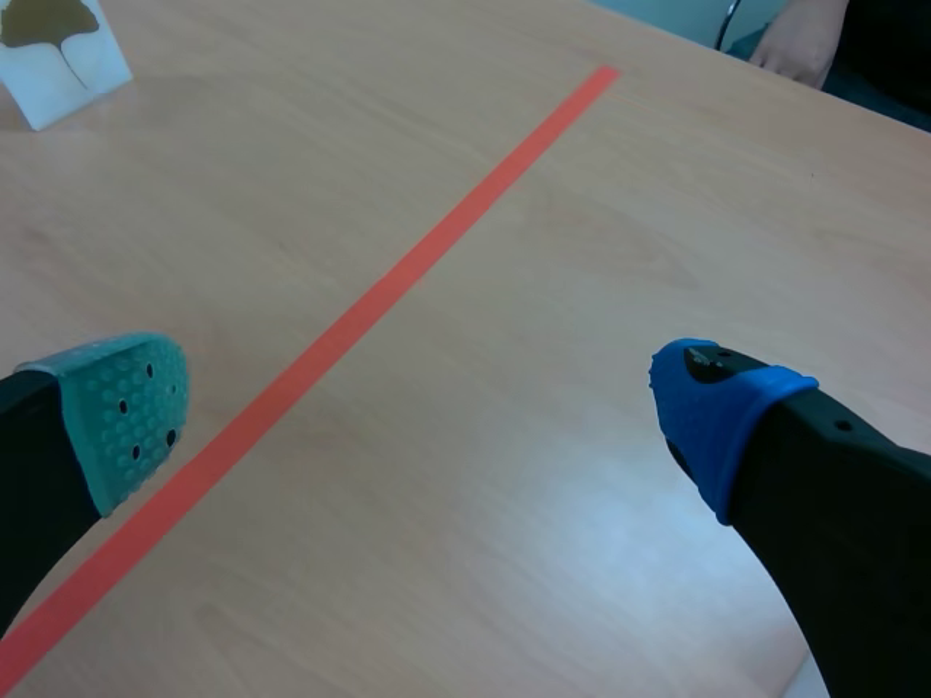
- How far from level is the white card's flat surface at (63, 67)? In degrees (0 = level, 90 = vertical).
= 90°
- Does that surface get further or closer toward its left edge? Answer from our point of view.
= Closer
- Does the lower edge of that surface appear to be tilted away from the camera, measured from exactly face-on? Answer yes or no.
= Yes
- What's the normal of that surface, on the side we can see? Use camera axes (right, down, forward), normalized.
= x=0.83, y=0.49, z=-0.27
